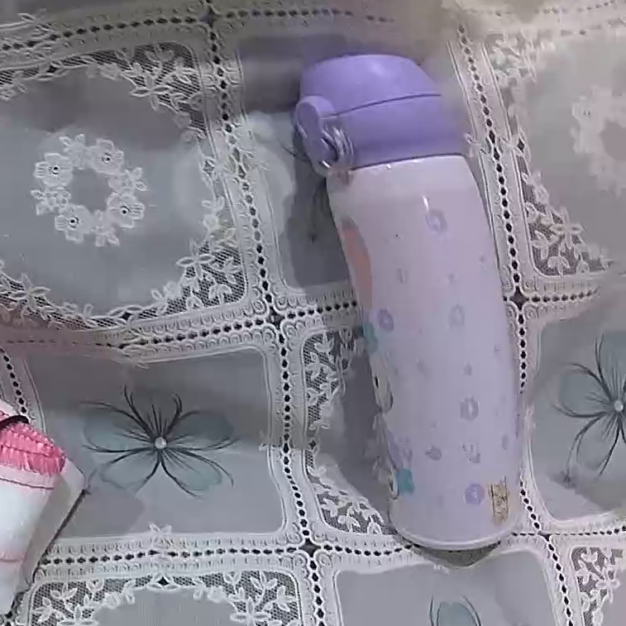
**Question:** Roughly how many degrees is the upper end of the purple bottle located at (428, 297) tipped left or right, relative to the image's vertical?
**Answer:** left by 13 degrees

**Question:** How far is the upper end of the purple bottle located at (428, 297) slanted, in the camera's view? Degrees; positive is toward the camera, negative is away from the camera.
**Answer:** 10

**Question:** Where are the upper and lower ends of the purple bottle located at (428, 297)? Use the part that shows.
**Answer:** (343, 55) and (460, 552)

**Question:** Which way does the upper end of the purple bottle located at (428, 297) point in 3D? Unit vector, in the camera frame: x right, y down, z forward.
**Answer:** (-0.23, -0.96, -0.14)

